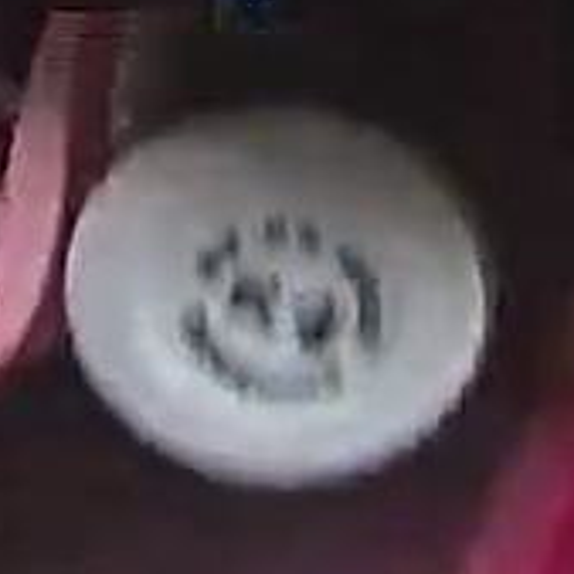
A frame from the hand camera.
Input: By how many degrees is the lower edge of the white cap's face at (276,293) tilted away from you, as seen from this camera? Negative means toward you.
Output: 6
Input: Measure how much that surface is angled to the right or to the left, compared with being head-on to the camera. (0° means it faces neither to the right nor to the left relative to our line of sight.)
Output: 9° to the left
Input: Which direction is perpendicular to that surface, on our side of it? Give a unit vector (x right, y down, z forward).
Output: (-0.16, 0.11, -0.98)
